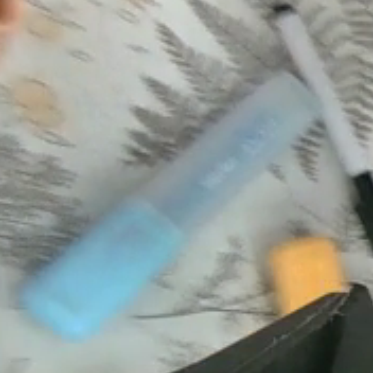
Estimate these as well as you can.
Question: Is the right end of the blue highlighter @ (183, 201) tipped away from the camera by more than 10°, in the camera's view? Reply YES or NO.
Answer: YES

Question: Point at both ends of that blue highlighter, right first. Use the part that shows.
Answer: (307, 88) and (44, 326)

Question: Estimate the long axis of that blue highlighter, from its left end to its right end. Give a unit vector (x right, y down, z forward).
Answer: x=0.65, y=-0.65, z=0.39

